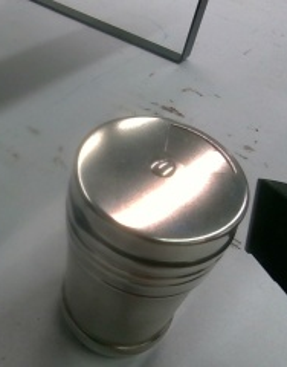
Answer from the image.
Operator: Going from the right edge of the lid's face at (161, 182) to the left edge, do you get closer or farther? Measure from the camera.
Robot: closer
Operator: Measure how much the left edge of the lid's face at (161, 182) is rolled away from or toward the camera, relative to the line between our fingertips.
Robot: 5 degrees toward the camera
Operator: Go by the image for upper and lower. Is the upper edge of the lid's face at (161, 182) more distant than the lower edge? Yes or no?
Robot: yes
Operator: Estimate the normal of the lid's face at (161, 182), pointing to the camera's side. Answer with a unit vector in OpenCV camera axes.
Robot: (0.21, -0.65, -0.73)
